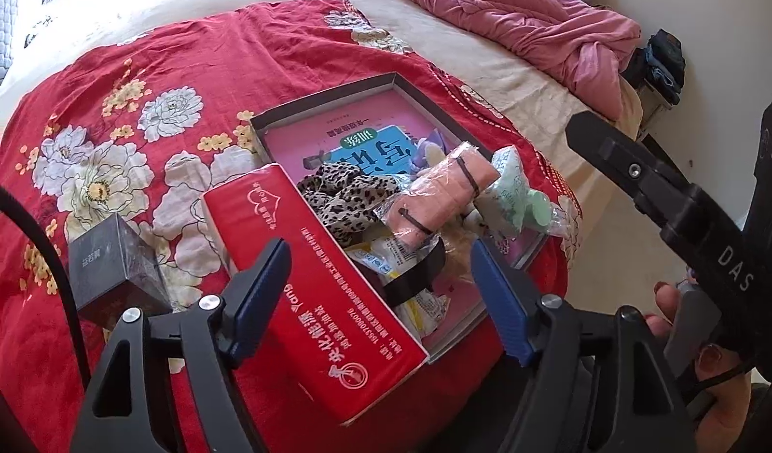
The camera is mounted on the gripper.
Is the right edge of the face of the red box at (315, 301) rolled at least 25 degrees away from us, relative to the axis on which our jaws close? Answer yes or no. No
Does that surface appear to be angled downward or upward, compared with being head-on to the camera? Upward
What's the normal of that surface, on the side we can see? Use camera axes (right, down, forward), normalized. (0.25, -0.49, -0.84)
